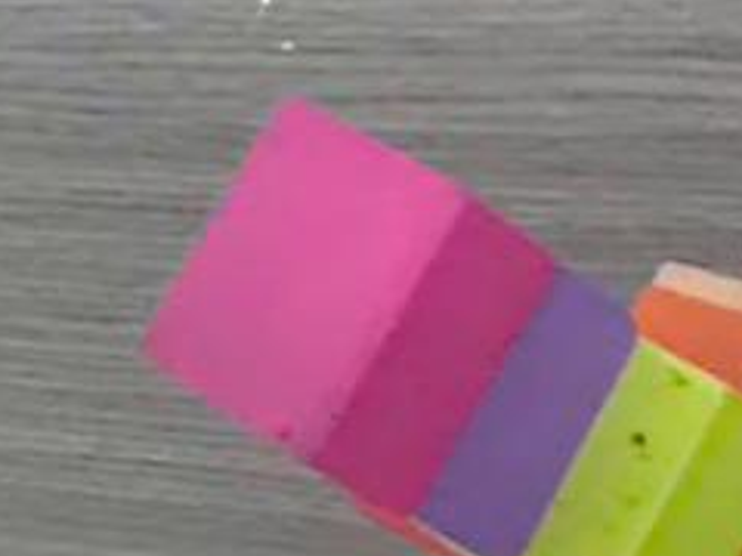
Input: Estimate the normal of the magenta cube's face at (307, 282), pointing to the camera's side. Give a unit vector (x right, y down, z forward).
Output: x=-0.64, y=-0.42, z=-0.64
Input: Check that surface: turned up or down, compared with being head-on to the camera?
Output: up
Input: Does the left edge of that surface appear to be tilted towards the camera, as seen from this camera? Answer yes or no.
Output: no
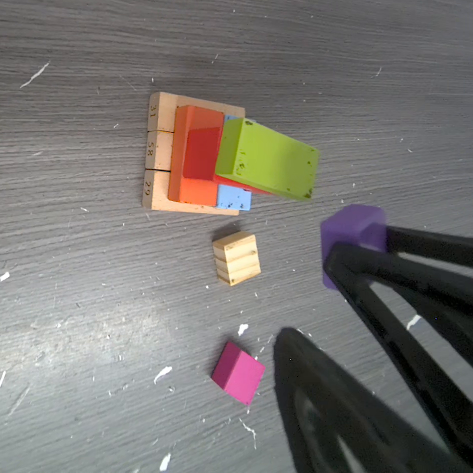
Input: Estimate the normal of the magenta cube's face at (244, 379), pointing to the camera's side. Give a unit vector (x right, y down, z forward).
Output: x=0.66, y=0.14, z=-0.74
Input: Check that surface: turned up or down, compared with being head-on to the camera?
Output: down
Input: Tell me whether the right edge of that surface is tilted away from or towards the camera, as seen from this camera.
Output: away
